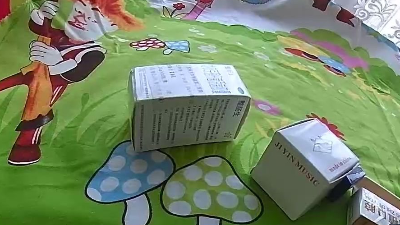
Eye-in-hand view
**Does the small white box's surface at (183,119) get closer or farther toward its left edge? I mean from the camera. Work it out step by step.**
Normal (right, down, forward): (0.25, 0.61, -0.76)
Result: Closer.

